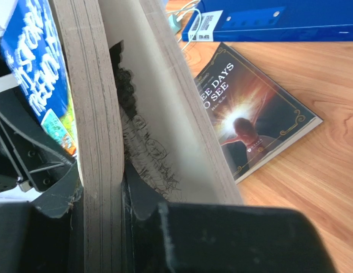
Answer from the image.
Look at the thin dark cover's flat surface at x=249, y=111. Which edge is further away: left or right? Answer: Left
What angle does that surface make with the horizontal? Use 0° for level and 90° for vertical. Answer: 7 deg
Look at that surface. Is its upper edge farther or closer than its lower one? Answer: Farther
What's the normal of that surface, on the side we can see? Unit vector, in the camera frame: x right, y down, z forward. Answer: (-0.72, -0.24, -0.65)
